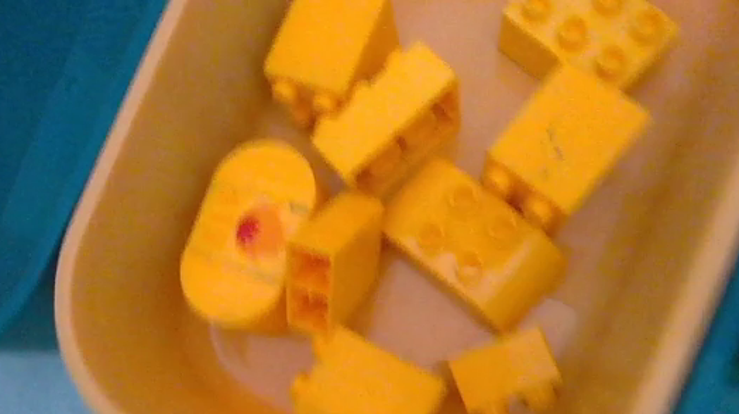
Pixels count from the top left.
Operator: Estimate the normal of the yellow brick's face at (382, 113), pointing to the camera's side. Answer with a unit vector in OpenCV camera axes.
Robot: [-0.16, -0.33, -0.93]
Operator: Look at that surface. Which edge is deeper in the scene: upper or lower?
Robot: the upper edge
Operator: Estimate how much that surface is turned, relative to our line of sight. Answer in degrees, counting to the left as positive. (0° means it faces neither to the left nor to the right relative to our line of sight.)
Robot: 9
